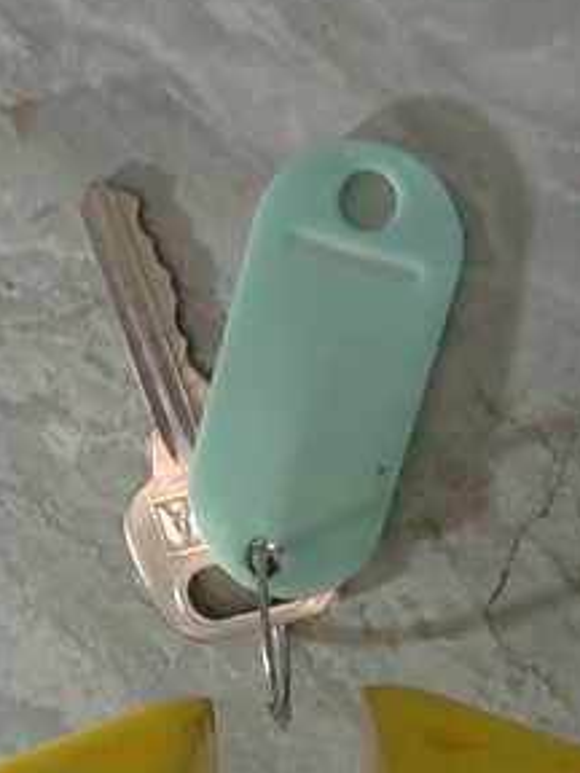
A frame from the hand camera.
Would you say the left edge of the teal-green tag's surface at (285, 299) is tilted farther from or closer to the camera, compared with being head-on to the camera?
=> Farther
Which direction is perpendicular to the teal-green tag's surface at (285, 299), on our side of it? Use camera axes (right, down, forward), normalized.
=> x=-0.16, y=0.12, z=-0.98
